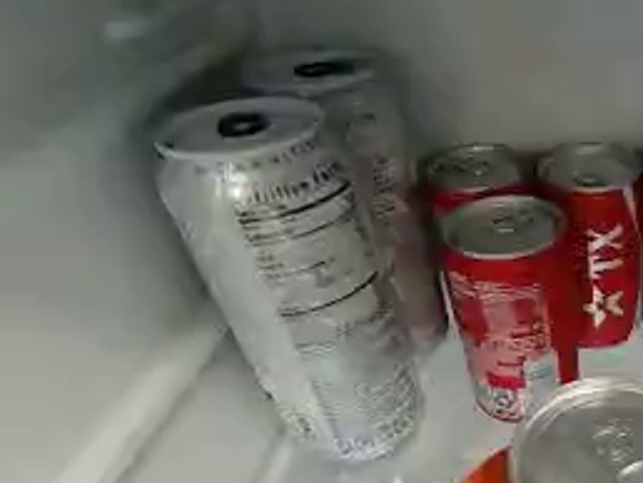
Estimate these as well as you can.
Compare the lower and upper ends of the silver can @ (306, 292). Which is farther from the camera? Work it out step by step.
Ends: upper (220, 103); lower (381, 454)
Axis, lower to upper (right, down, forward): (-0.30, -0.86, -0.42)
Result: lower

